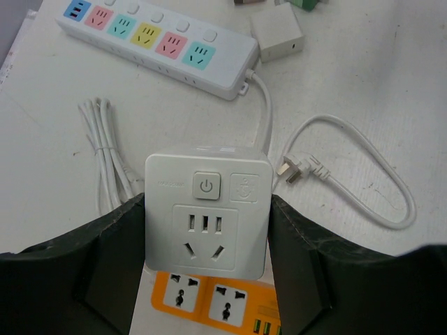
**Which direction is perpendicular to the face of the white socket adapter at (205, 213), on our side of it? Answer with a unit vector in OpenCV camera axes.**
x=-0.06, y=0.11, z=-0.99

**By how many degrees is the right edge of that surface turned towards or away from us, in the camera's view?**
8 degrees towards us

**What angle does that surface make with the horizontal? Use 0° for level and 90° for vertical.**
21 degrees

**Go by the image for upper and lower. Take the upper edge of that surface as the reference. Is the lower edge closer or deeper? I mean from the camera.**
deeper

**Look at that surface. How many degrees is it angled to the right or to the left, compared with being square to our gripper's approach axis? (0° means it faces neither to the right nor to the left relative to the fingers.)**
6 degrees to the left

